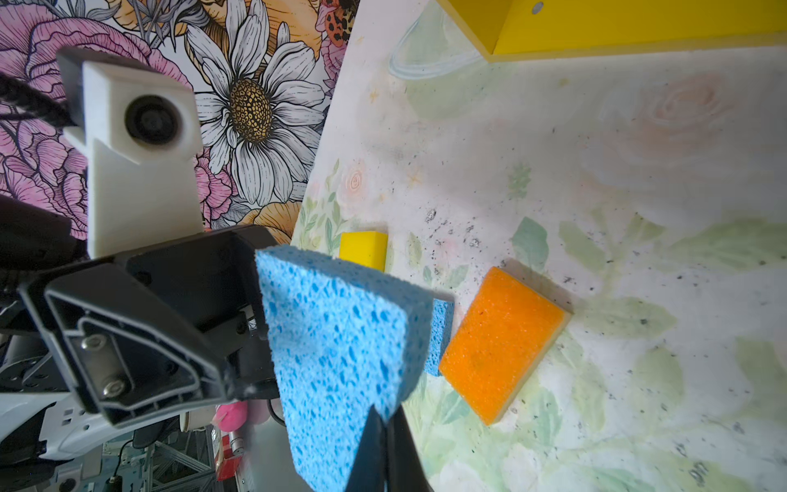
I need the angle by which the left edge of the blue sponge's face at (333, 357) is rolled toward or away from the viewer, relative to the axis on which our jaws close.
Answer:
32 degrees away
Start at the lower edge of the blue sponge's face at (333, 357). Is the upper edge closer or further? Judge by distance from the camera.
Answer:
closer
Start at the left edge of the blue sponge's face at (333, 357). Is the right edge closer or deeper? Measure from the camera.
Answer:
closer
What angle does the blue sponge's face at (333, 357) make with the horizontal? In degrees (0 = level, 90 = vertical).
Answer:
25 degrees
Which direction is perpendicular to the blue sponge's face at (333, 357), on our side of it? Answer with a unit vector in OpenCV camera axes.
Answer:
[-0.50, 0.21, -0.84]
